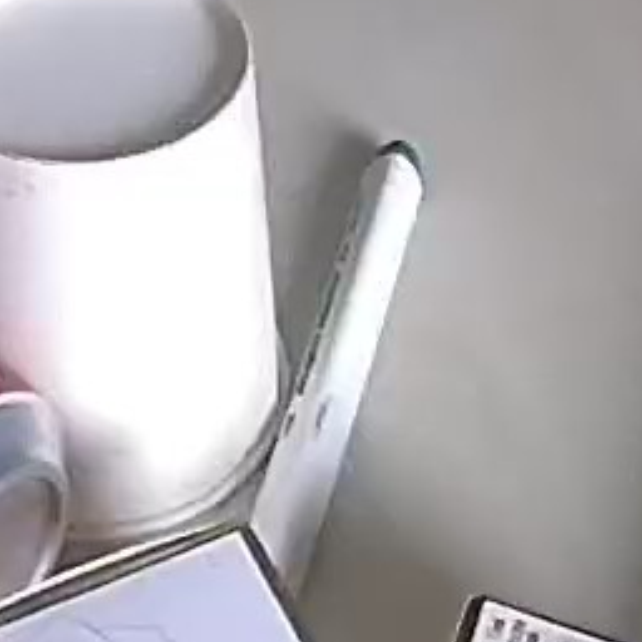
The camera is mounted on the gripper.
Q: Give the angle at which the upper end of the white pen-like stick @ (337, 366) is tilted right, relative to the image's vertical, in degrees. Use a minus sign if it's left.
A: 17
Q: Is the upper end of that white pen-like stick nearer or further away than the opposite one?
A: Further away.
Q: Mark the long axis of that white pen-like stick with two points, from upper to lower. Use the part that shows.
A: (404, 144) and (266, 587)
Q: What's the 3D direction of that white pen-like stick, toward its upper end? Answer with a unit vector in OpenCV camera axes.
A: (0.25, -0.76, 0.61)
